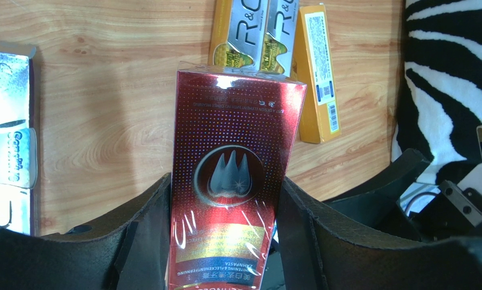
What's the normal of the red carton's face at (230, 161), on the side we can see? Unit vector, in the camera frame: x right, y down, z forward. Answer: (0.16, 0.39, -0.91)
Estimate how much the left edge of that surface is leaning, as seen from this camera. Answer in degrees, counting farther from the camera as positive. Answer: -8
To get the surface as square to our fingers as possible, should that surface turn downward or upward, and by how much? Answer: turn it down by 27 degrees
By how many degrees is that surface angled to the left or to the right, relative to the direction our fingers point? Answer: right by 7 degrees
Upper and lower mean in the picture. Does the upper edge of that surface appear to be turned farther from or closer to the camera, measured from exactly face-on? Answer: closer
